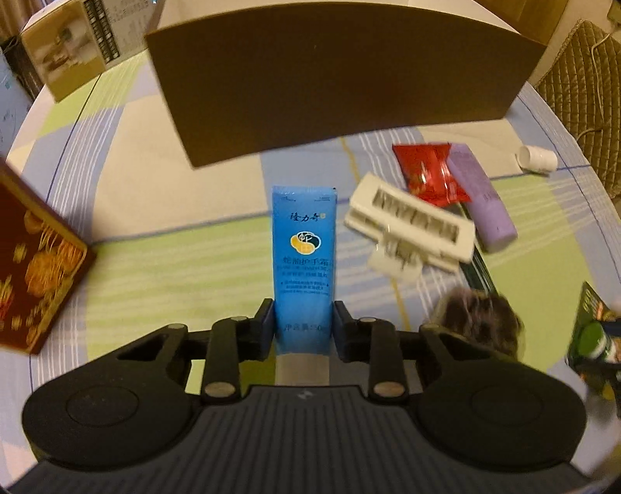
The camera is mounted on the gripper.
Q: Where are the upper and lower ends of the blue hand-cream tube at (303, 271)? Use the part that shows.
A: (307, 187) and (300, 355)
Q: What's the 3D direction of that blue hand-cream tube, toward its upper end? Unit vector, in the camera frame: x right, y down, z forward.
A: x=0.04, y=-0.94, z=-0.34
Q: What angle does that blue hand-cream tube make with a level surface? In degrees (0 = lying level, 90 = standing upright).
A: 43°
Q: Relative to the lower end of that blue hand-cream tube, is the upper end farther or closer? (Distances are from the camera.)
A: Closer
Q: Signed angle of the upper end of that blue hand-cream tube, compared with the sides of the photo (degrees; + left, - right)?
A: -2
